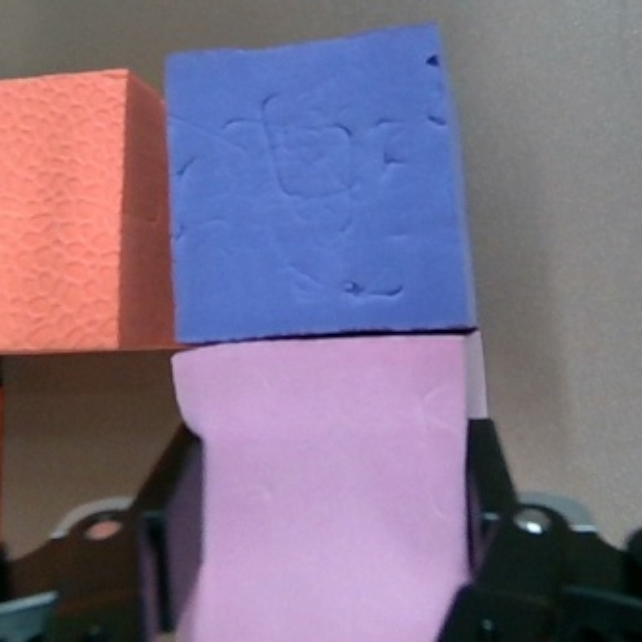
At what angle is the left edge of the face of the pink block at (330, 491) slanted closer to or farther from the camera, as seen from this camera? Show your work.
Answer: Normal (right, down, forward): (-0.18, 0.03, -0.98)
Result: 10° farther from the camera.
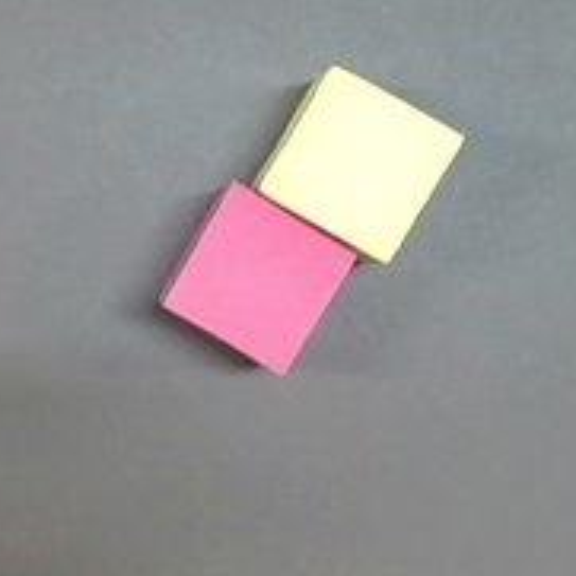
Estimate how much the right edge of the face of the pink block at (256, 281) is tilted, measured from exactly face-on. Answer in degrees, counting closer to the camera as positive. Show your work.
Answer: Normal (right, down, forward): (0.19, 0.04, -0.98)
Result: -10
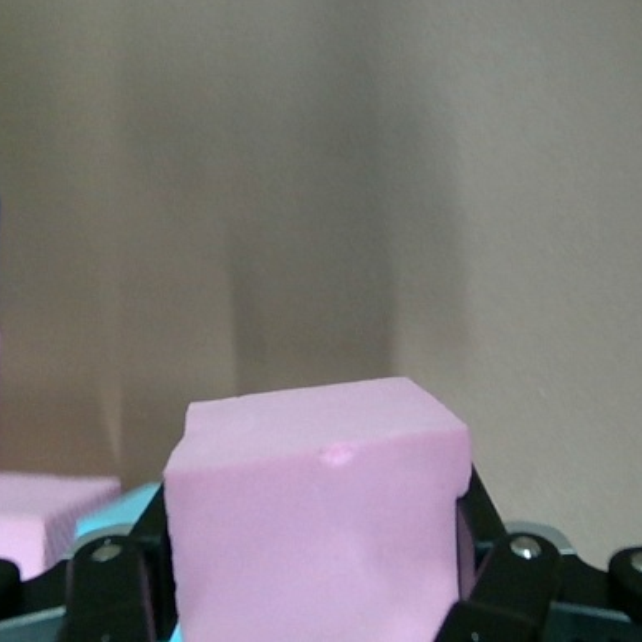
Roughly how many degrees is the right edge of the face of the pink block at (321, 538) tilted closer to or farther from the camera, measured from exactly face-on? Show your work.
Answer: Normal (right, down, forward): (0.11, 0.10, -0.99)
Result: 7° farther from the camera.
